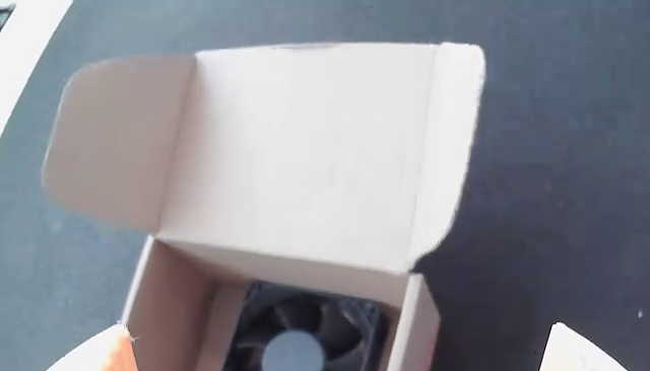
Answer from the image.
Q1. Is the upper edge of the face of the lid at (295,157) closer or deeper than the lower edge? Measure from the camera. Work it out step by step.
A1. Normal (right, down, forward): [-0.37, -0.22, -0.90]
Result: Deeper.

